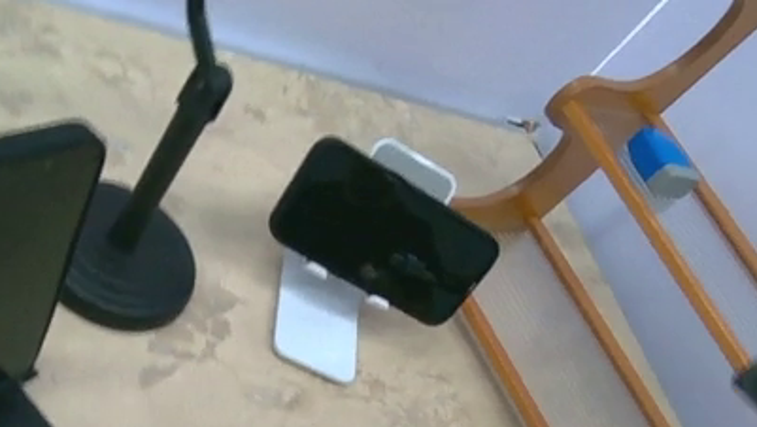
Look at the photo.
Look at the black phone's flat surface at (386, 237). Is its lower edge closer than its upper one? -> No
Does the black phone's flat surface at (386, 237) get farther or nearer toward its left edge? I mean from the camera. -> Nearer
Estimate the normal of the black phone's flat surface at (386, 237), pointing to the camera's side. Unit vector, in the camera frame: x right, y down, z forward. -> (0.21, 0.35, -0.91)
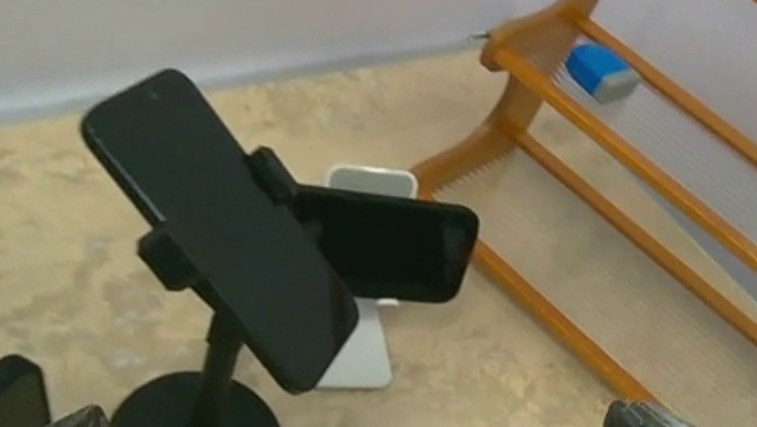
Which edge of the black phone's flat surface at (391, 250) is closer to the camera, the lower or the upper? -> Upper
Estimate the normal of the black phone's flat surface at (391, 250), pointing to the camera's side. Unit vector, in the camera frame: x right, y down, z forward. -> (0.28, 0.39, -0.88)
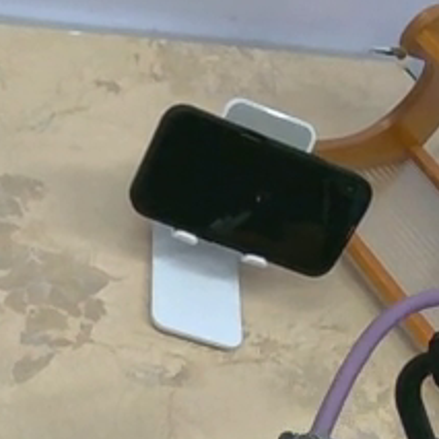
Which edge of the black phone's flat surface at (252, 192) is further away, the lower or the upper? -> Lower
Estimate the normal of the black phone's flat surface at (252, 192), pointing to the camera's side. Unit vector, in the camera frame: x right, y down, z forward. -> (0.20, 0.39, -0.90)
